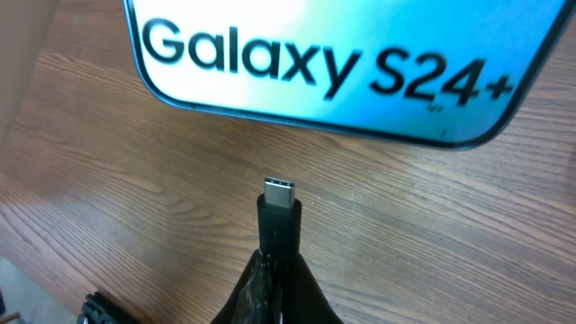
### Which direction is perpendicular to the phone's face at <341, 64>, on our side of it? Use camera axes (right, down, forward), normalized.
(-0.14, 0.51, -0.85)

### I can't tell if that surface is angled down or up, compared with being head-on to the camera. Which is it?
down

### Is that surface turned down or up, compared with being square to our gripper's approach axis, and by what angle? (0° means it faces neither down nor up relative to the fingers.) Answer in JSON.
{"direction": "down", "degrees": 6}

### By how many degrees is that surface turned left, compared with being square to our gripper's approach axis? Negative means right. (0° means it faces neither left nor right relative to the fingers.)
8

